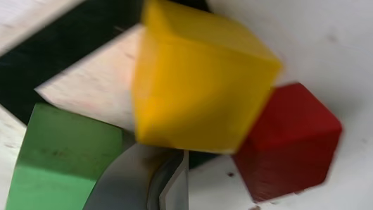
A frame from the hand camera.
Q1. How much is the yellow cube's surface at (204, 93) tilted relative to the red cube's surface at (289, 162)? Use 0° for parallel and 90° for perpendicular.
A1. 2 deg

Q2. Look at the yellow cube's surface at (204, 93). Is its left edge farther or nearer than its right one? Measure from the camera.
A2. Nearer

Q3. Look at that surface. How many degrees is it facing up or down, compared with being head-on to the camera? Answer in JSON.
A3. {"direction": "down", "degrees": 31}

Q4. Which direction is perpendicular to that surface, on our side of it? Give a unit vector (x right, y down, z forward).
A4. (0.20, 0.53, -0.82)

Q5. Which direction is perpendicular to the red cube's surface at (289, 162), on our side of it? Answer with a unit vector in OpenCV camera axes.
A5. (0.24, 0.51, -0.83)

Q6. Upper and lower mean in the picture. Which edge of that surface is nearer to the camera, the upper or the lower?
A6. The upper edge

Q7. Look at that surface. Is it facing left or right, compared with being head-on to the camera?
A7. Right

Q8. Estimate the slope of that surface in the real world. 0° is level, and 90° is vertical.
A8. 1 deg

